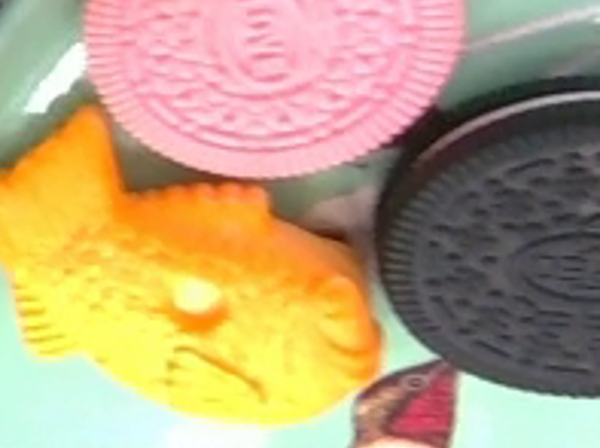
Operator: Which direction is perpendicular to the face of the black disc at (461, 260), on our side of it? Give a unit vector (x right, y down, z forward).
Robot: [0.06, 0.57, -0.82]
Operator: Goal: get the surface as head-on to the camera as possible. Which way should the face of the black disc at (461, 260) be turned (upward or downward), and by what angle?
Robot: Turn it up by 37 deg.
